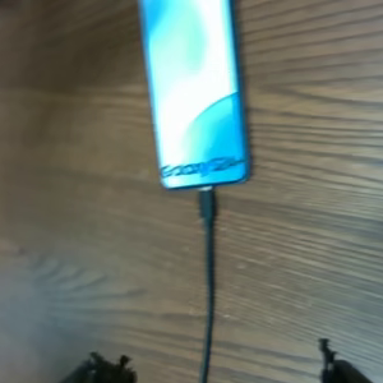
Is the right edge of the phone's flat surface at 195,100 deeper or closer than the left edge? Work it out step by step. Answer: Normal (right, down, forward): [-0.63, 0.07, -0.77]
Result: closer
